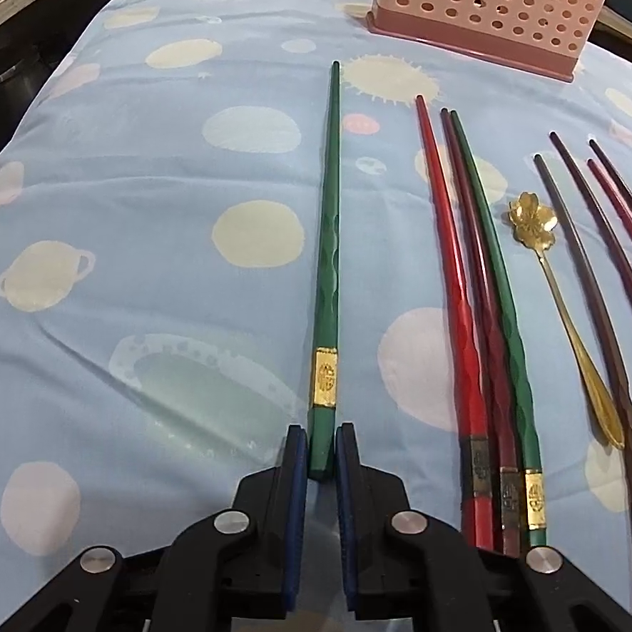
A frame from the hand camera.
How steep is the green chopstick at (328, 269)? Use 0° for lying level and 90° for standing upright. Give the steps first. Ends: lower (319, 479); upper (335, 61)
Axis, upper to lower (right, down, forward): (-0.04, 0.85, -0.53)
Up: (0.09, -0.52, -0.85)
Result: 1 degree
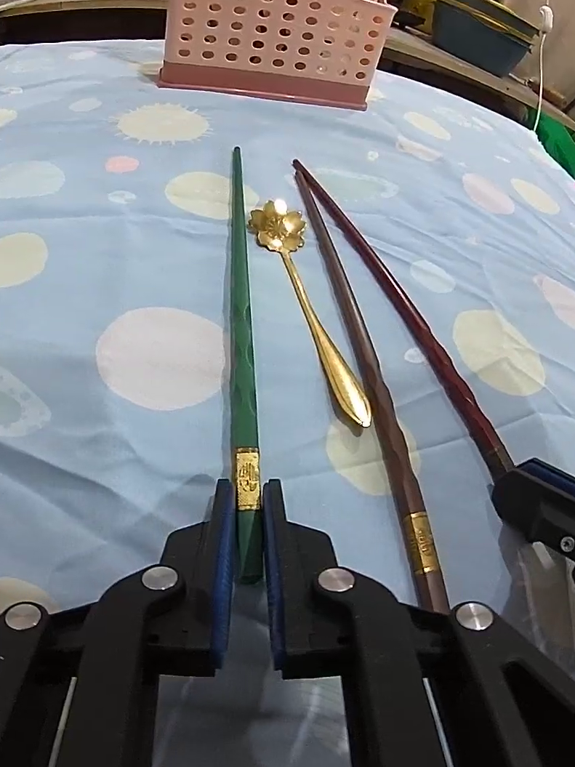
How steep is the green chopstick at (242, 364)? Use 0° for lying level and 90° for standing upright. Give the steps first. Ends: upper (236, 147); lower (250, 582)
Axis, lower to upper (right, down, forward): (-0.08, -0.82, 0.57)
Up: (0.23, -0.55, -0.81)
Result: 2 degrees
